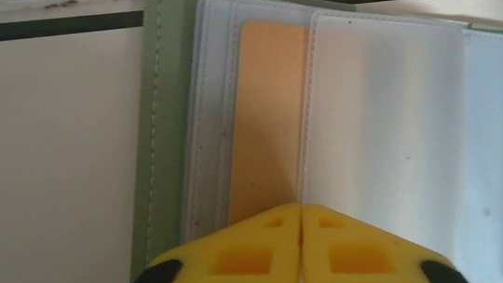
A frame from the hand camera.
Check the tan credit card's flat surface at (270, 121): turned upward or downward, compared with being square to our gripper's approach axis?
Up.
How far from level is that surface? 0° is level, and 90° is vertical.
2°.
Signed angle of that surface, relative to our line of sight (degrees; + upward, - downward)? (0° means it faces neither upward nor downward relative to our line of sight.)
-7
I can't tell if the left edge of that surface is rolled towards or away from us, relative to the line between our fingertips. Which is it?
Towards.
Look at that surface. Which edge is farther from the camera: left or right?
Right.
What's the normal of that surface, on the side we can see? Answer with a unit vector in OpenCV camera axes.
[0.25, 0.16, -0.96]
